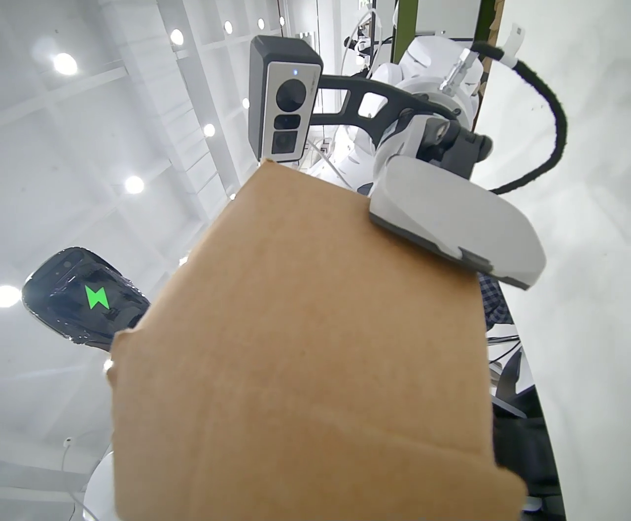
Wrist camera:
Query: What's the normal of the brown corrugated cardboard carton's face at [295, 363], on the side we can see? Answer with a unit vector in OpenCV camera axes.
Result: [0.10, -0.47, -0.88]
